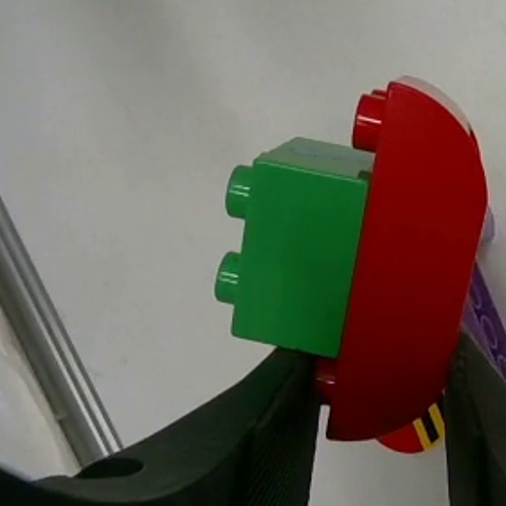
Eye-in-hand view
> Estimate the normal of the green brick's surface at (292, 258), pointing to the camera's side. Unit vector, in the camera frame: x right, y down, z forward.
x=-0.31, y=0.24, z=-0.92
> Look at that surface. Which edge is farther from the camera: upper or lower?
Lower.
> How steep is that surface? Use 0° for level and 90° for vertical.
17 deg.
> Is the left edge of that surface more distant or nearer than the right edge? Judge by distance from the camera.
More distant.
